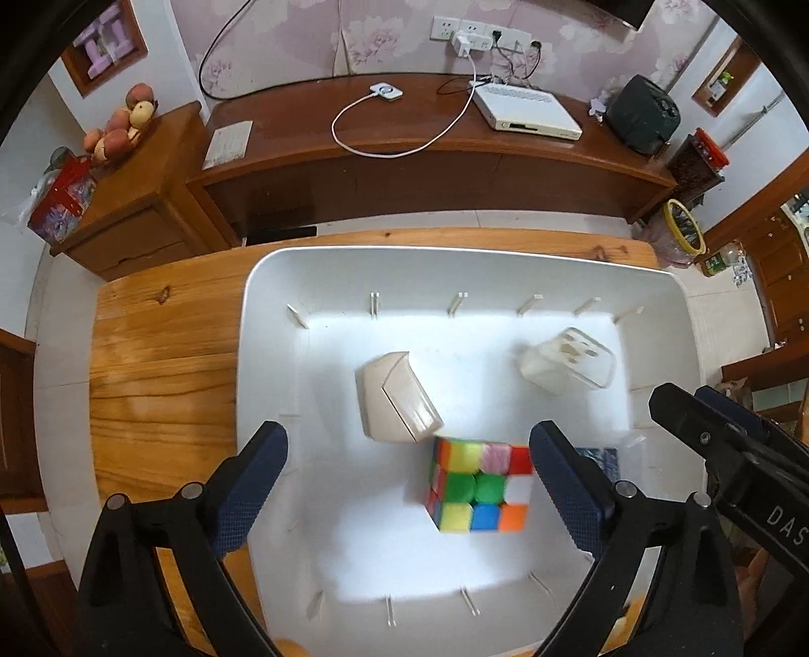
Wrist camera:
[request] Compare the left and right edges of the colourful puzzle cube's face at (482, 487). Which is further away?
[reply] Right.
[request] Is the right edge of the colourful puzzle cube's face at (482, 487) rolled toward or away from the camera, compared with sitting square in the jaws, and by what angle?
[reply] Away by 5°.
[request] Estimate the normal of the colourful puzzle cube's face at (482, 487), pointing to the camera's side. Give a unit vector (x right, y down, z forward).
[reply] (0.09, -0.28, -0.96)
